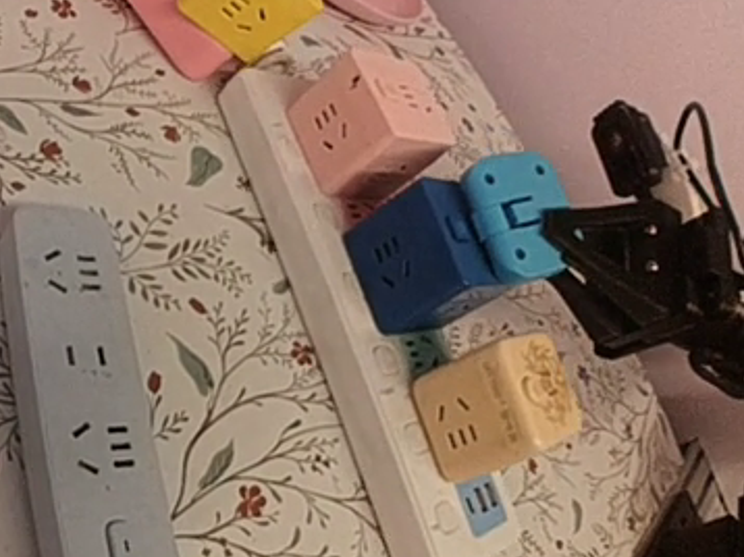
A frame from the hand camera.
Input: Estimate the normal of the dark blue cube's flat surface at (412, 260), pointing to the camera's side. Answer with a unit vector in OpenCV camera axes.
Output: [-0.59, 0.06, -0.80]
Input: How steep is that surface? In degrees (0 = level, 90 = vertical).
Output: 88°
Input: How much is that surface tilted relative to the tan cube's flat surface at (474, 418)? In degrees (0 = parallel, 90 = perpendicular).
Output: 1°
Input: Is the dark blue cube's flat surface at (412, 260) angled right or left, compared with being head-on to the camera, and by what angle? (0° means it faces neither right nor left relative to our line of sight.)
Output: 33° left
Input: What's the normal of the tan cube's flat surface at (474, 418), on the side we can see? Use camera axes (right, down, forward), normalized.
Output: [-0.60, 0.08, -0.80]
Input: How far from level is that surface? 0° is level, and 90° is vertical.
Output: 89°
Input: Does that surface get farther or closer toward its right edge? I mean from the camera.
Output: closer
